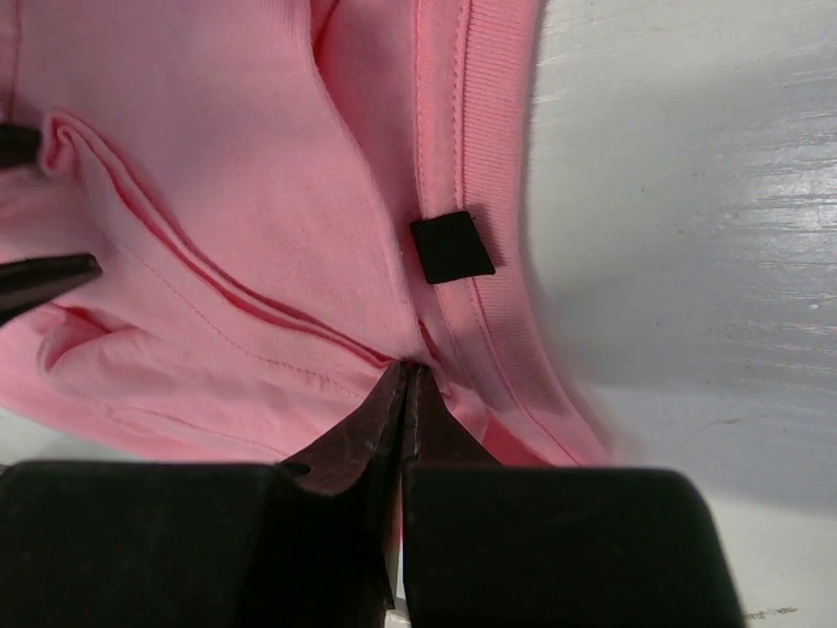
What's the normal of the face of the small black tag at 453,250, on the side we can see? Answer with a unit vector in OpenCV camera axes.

x=-0.38, y=0.57, z=-0.73

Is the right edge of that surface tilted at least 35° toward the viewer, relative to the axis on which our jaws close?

no

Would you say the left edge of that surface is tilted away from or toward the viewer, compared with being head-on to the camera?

away

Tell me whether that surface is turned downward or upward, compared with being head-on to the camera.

down

